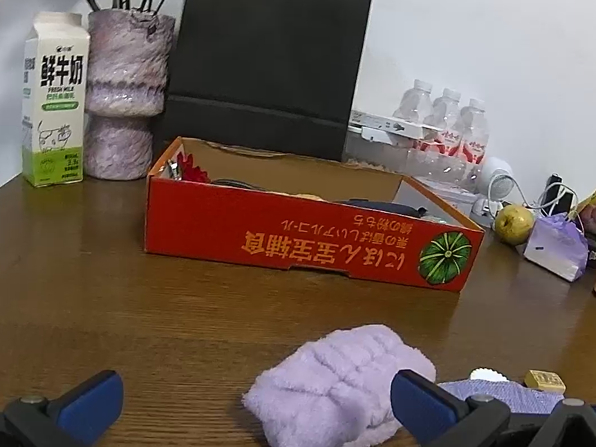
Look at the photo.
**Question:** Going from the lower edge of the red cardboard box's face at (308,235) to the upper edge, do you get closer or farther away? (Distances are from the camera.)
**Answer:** closer

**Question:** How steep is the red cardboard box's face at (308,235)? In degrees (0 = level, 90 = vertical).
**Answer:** 88 degrees

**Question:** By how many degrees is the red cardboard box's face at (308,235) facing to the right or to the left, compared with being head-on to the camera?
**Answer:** right by 10 degrees

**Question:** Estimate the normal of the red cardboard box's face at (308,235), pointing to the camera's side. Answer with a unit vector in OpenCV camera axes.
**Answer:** x=0.14, y=0.38, z=-0.91

